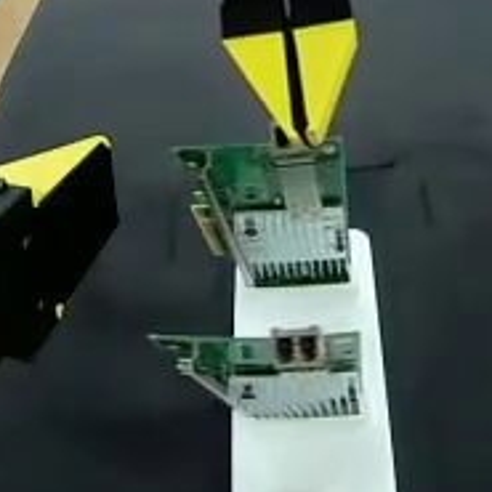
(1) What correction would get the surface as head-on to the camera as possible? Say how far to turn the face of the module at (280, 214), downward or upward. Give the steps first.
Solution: Normal (right, down, forward): [-0.03, 0.90, -0.43]
Result: turn it 61° up
